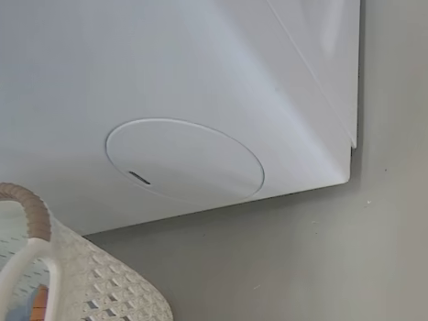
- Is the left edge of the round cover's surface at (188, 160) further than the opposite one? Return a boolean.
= True
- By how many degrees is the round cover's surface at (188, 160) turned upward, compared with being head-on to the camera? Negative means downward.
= -58
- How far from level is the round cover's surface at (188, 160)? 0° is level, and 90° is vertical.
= 89°.
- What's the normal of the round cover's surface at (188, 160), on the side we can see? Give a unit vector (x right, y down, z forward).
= [-0.15, 0.84, -0.53]
